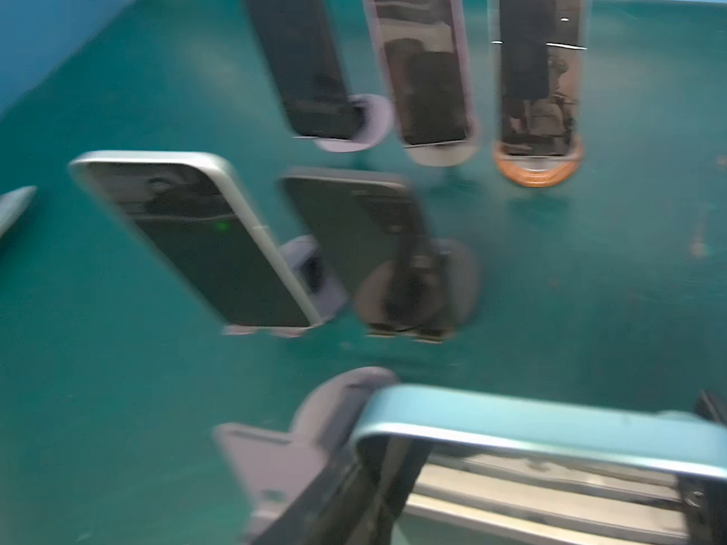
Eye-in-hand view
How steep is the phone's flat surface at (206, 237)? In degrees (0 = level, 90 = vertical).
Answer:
76 degrees.
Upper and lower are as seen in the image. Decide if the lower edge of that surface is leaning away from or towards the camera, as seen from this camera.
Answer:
Away.
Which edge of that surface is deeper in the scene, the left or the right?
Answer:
Left.
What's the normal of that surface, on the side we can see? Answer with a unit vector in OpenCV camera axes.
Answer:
x=-0.28, y=0.79, z=-0.55
